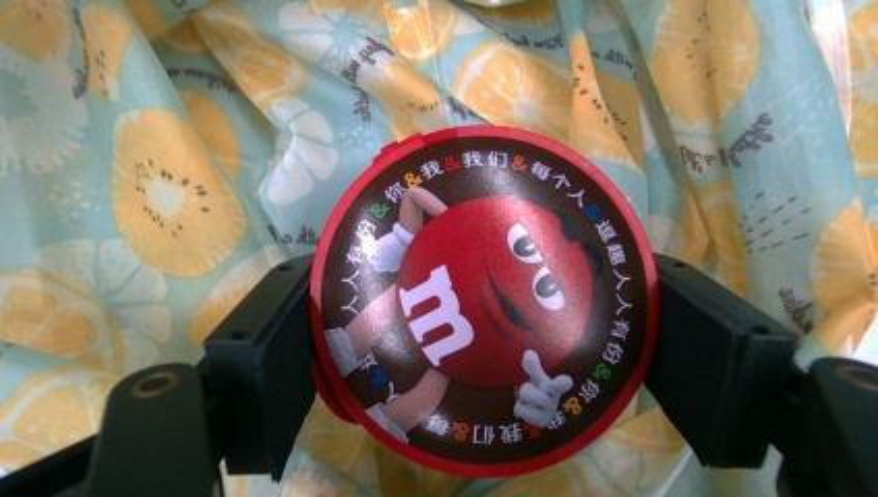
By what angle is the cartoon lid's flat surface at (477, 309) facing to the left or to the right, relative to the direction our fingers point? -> 2 degrees to the left.
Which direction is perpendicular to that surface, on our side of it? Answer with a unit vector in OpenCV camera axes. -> (-0.02, -0.05, -1.00)
